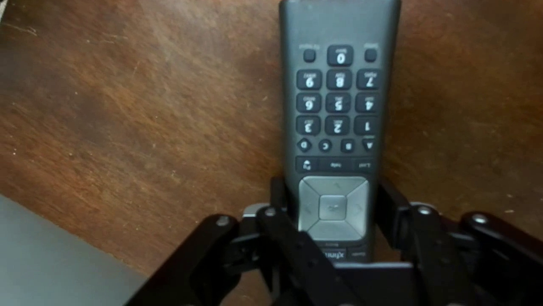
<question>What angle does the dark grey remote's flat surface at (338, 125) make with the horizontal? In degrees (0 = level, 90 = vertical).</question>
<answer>1 degree</answer>
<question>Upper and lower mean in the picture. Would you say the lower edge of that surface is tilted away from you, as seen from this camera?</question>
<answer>yes</answer>
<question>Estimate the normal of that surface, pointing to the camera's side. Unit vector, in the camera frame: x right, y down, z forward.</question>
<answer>x=-0.07, y=0.28, z=-0.96</answer>
